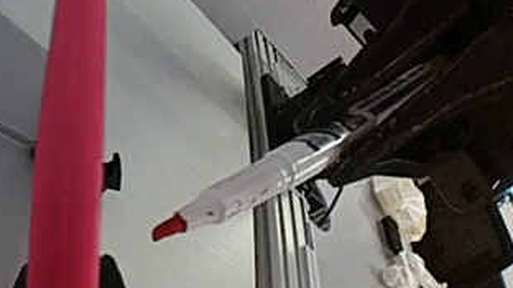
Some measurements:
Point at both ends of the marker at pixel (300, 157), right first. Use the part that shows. (440, 62) and (153, 239)
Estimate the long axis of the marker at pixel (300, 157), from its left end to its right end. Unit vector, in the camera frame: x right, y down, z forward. (0.71, -0.37, 0.60)
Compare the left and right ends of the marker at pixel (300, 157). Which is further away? The right end.
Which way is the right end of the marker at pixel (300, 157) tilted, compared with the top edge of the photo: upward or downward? Up.
